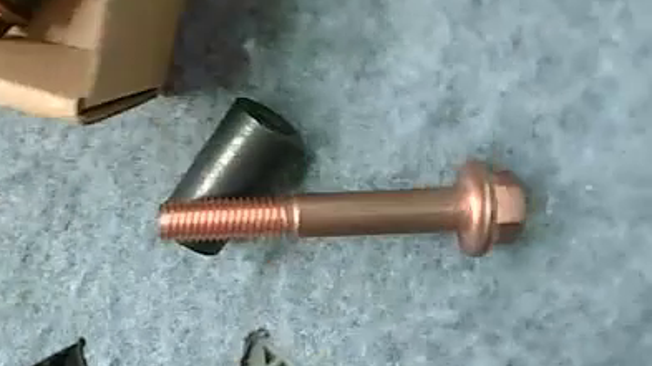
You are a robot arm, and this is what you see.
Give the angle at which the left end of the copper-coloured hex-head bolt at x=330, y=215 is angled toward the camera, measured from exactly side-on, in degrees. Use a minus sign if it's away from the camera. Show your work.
Ends: left x=159, y=221; right x=525, y=208
Axis, right to left (right, down, forward): (-1.00, 0.03, -0.06)
Result: 4

